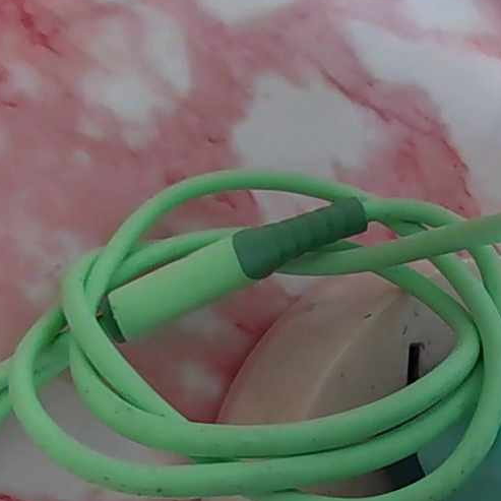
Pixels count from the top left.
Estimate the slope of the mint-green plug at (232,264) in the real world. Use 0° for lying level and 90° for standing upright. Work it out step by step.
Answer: Ends: left (105,326); right (364,208)
Axis, right to left (right, down, forward): (-0.92, 0.38, -0.06)
Up: (0.43, -0.07, -0.90)
Result: 21 degrees.
